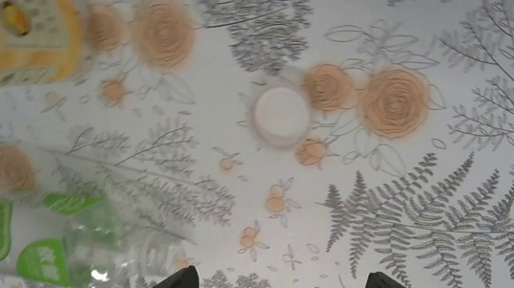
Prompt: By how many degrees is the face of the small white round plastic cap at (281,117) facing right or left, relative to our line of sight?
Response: 12° left

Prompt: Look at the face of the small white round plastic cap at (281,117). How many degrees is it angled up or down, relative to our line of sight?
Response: 8° down

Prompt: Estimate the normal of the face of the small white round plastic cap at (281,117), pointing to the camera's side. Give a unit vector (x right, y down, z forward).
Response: (-0.27, 0.20, -0.94)

